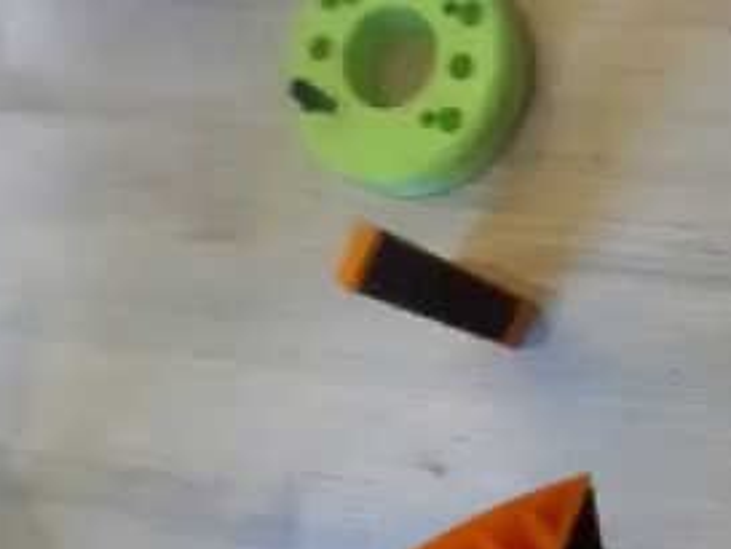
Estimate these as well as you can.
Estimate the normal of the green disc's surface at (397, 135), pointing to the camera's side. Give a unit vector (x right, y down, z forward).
[-0.58, -0.20, -0.79]

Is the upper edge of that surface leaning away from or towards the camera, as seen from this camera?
away

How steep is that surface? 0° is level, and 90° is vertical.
2 degrees

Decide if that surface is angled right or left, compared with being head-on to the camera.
left

